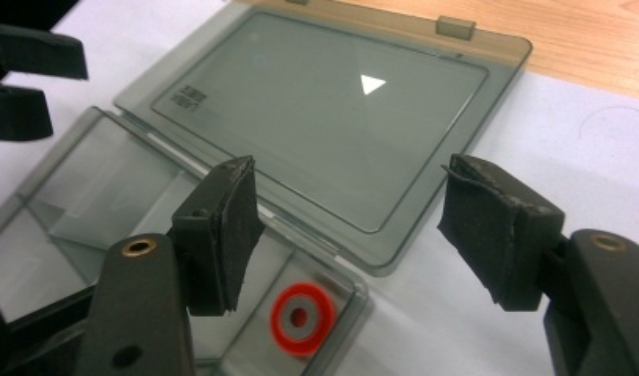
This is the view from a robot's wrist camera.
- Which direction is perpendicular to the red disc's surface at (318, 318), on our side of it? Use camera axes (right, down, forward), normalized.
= [-0.32, -0.42, -0.85]
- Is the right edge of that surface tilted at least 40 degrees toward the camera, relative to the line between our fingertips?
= No.
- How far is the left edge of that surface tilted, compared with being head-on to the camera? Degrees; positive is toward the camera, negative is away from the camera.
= -19
